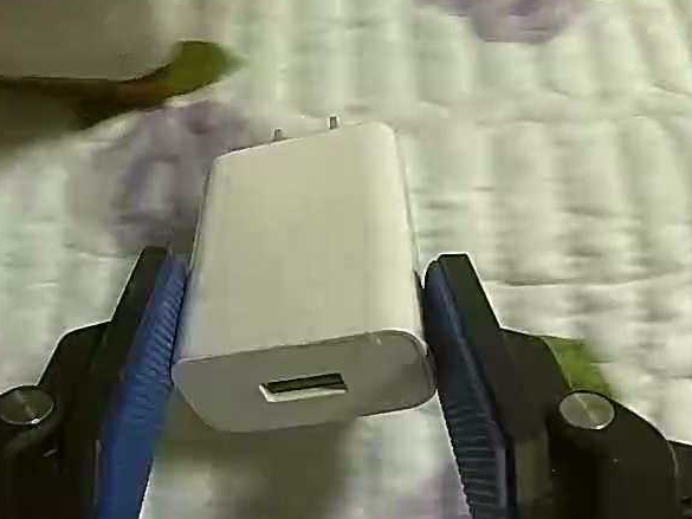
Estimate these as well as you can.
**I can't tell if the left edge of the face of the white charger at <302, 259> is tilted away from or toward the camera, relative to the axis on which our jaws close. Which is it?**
Away

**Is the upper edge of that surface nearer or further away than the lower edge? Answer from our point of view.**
Further away

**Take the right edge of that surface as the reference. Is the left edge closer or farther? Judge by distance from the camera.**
Farther

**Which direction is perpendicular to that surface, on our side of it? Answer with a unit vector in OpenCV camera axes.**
(-0.20, -0.70, -0.69)

